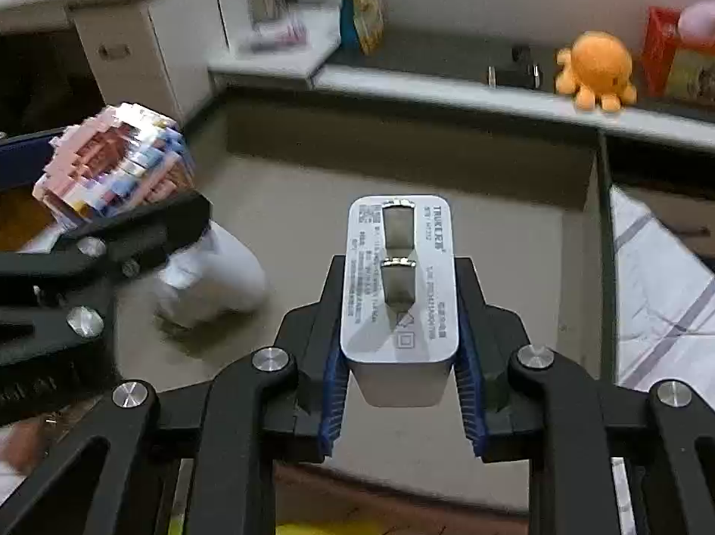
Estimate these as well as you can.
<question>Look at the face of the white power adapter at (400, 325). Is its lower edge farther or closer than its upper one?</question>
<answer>closer</answer>
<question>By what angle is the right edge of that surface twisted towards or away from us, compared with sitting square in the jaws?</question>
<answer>1 degree away</answer>
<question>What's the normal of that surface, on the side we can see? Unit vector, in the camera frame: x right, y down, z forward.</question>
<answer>(-0.05, -0.53, -0.85)</answer>
